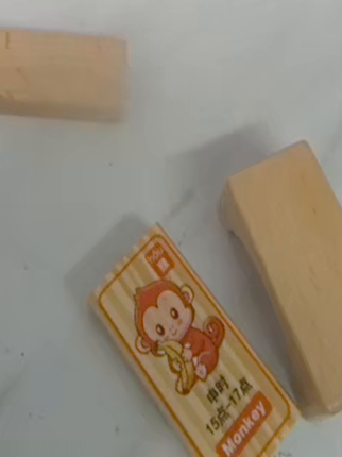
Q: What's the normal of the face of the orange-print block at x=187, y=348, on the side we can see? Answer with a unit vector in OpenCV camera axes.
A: [0.05, -0.24, -0.97]
